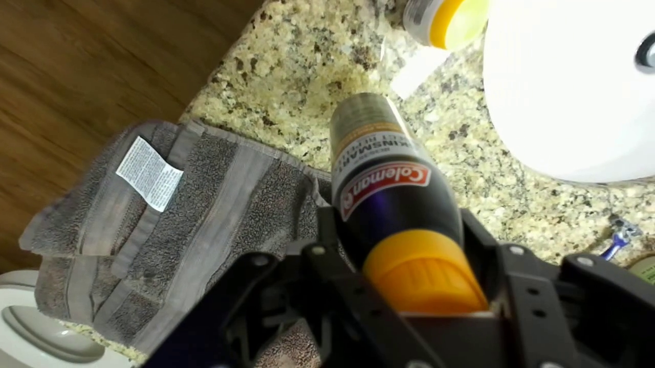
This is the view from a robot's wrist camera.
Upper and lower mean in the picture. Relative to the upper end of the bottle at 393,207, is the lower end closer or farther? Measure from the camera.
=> closer
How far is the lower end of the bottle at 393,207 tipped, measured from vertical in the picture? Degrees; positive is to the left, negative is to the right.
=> -21
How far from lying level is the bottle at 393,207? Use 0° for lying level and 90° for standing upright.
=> 81°
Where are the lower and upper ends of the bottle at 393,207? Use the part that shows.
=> 438,326 and 351,96
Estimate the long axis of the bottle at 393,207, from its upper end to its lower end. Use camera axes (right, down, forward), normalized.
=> (0.10, 0.58, -0.81)
